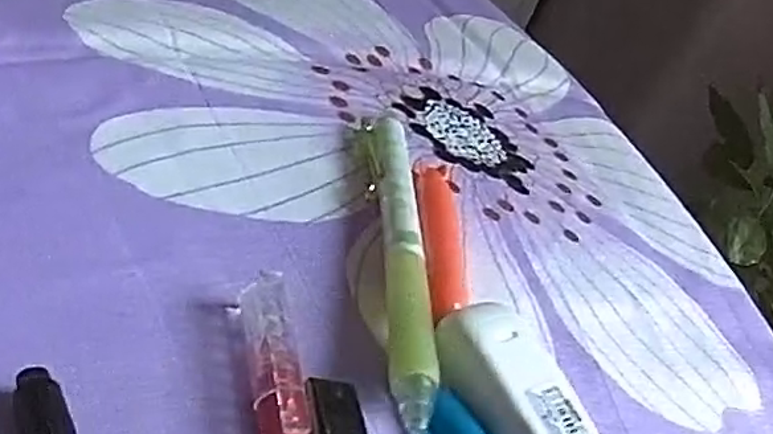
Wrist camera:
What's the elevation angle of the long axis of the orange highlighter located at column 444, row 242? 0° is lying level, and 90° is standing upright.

2 degrees.

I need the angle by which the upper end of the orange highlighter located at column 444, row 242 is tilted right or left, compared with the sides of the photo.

Left by 8 degrees.

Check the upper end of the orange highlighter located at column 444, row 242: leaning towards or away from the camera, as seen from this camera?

Away.

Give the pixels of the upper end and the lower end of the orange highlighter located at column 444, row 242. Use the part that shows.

column 432, row 160 and column 454, row 324

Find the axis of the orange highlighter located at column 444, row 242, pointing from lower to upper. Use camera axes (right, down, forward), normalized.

x=-0.02, y=-0.58, z=0.81

